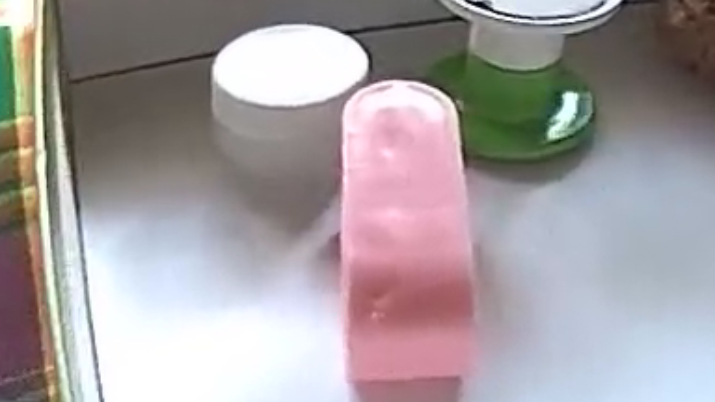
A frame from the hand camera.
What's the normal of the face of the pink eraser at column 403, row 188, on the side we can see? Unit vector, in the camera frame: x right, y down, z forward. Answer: [0.04, -0.70, -0.71]
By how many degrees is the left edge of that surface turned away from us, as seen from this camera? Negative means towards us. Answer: -6
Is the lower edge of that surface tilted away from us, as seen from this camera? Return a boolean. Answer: False
